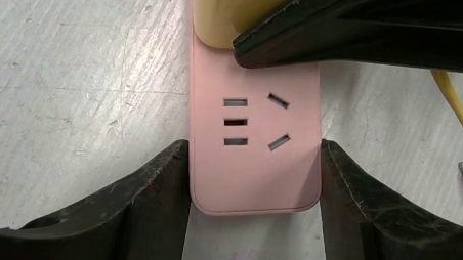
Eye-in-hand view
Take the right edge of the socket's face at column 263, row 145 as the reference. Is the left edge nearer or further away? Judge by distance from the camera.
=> nearer
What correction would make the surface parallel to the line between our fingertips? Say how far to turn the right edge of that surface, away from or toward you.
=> turn it 11 degrees toward me
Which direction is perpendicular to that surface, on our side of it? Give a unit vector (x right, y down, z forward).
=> [0.08, -0.01, -1.00]
